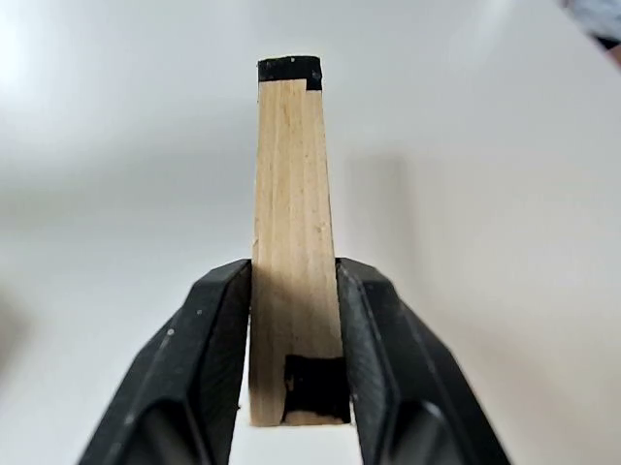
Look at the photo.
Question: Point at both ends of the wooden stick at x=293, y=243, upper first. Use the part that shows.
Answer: x=295, y=56 and x=290, y=425

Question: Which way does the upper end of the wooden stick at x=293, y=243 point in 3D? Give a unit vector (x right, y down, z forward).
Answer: (-0.01, -0.91, 0.42)

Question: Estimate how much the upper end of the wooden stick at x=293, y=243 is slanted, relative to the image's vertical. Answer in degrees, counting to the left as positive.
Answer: -1

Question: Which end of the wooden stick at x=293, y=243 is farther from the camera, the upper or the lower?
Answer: upper

